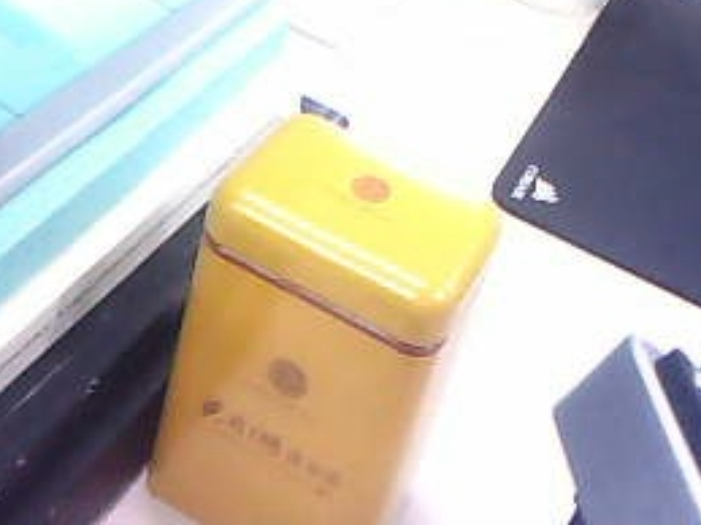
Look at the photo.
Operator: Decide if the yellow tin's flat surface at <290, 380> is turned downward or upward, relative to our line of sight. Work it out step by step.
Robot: Normal (right, down, forward): x=-0.43, y=0.55, z=-0.72
Result: Down
